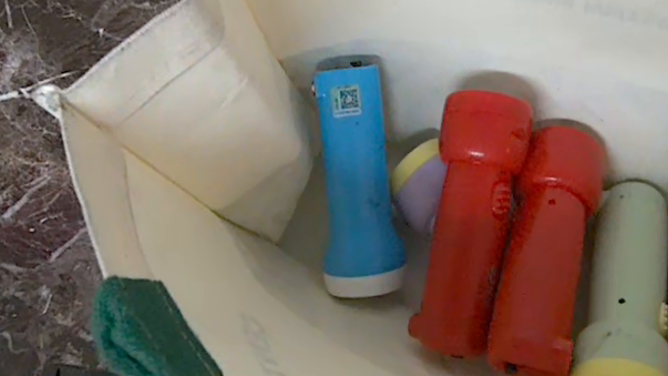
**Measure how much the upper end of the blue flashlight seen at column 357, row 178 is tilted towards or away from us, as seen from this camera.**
6° towards us

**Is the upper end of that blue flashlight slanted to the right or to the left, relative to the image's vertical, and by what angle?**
4° to the left

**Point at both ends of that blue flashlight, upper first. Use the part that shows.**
column 349, row 58 and column 364, row 298

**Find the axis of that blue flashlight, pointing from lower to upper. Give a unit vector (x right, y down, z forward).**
x=-0.07, y=-0.99, z=-0.12

